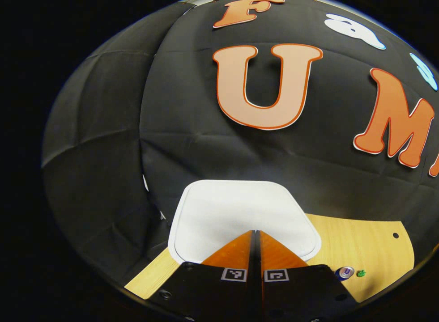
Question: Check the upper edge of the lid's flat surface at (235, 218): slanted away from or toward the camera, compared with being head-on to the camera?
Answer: Away from the camera

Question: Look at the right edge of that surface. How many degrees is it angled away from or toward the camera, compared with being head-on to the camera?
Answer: Away from the camera by 6°

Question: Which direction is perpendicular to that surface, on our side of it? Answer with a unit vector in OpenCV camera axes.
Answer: [0.06, -0.93, -0.37]

